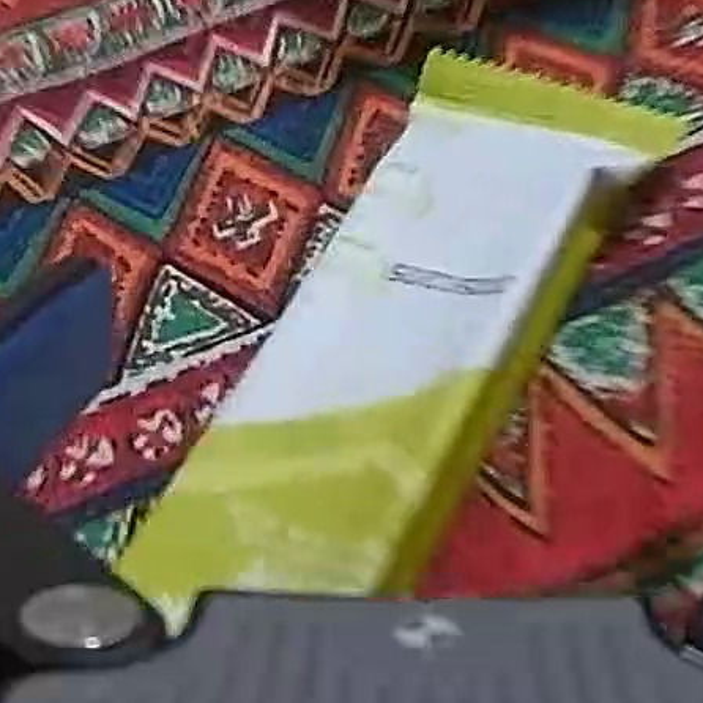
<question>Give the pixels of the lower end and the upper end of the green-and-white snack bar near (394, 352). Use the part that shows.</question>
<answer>(206, 641) and (575, 55)</answer>
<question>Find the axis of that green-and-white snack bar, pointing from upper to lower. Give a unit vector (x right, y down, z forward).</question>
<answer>(-0.49, 0.76, -0.42)</answer>
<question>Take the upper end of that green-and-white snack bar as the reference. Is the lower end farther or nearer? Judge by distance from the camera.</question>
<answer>nearer</answer>
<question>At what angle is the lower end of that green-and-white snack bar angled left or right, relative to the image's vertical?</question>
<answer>32 degrees left</answer>
